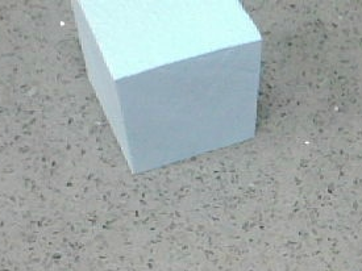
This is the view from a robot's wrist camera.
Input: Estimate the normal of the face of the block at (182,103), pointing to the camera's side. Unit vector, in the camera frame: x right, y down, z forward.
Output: [0.36, 0.72, -0.60]
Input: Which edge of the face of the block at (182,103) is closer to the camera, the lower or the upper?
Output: Upper
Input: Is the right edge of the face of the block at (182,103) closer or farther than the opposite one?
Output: Farther
